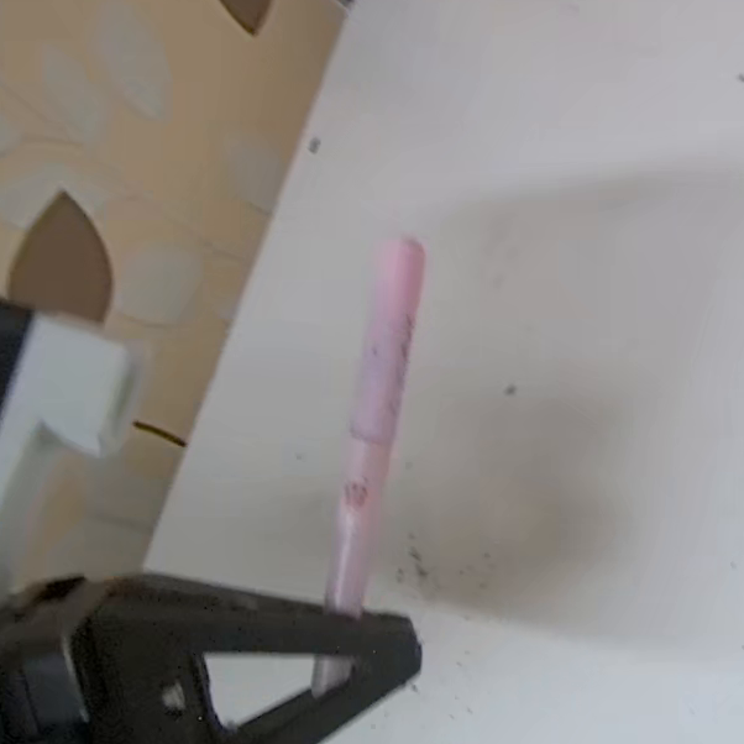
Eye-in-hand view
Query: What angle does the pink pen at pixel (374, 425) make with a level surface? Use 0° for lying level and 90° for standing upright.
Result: 12°.
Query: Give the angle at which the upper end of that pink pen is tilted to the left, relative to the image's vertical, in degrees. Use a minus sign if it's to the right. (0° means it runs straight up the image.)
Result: -9
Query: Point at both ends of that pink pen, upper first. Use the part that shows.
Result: (406, 236) and (343, 613)
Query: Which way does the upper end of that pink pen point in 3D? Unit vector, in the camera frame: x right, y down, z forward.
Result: [0.19, -0.98, 0.03]
